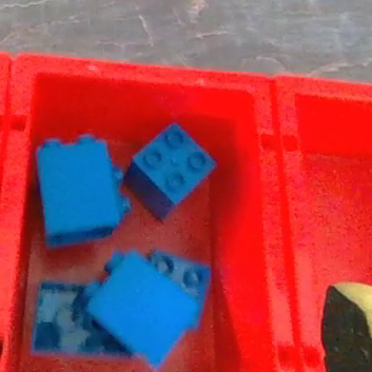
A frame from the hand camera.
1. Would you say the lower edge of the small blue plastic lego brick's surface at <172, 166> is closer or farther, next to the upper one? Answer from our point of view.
Closer.
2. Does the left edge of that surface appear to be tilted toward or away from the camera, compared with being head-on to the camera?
Toward the camera.
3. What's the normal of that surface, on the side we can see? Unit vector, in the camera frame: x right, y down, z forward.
x=0.21, y=-0.25, z=-0.94
